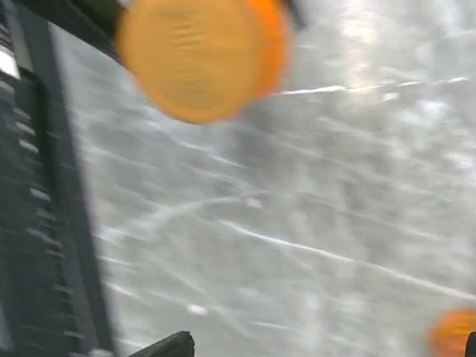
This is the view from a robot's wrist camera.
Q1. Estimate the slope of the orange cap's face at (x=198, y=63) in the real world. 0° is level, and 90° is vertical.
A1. 18°

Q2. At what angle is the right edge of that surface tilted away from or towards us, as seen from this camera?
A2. 4° towards

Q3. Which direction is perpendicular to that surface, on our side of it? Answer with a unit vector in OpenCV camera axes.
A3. [-0.01, 0.30, -0.95]

